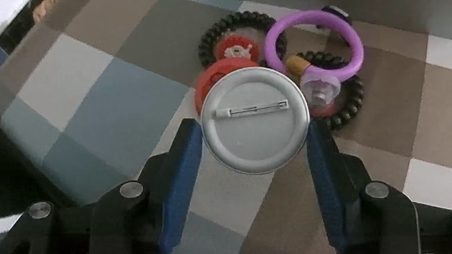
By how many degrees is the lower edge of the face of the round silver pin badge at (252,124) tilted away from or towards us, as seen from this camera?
Towards us by 1°
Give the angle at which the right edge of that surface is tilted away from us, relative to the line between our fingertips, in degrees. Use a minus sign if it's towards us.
-5
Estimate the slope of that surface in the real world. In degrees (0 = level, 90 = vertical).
23°
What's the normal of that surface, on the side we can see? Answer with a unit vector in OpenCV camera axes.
x=-0.18, y=-0.01, z=-0.98
